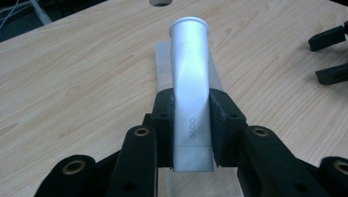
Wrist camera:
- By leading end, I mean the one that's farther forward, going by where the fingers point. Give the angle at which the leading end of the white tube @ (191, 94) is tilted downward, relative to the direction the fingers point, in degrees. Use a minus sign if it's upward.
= -54
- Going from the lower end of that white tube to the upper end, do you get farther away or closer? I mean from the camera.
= farther away
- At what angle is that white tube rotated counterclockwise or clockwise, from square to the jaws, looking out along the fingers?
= counterclockwise by 1 degree
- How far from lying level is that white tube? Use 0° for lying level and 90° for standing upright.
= 17 degrees
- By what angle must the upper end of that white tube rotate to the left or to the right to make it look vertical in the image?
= turn it to the right by 2 degrees
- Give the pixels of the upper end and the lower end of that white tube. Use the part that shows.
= (188, 17) and (194, 171)
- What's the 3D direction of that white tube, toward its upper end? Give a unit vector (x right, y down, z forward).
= [-0.01, -0.95, 0.30]
